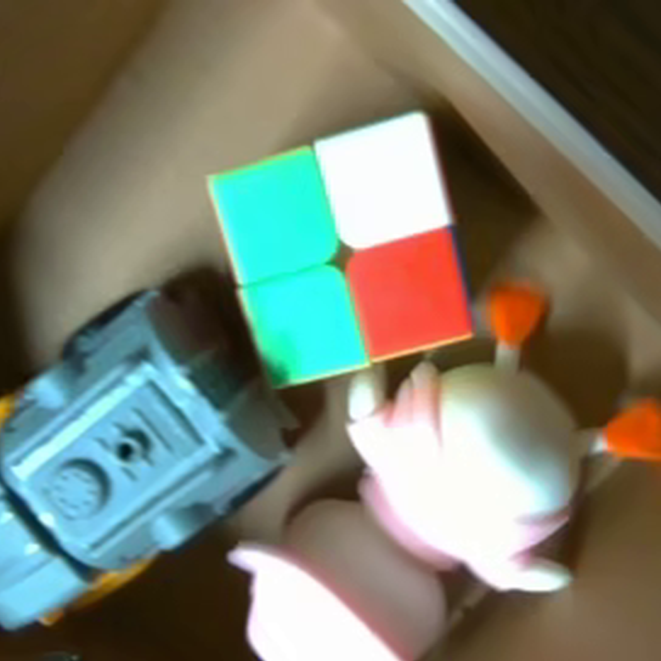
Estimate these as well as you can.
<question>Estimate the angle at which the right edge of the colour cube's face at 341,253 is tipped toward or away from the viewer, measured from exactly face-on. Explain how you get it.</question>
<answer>Normal (right, down, forward): (-0.08, 0.16, -0.99)
Result: toward by 4°</answer>
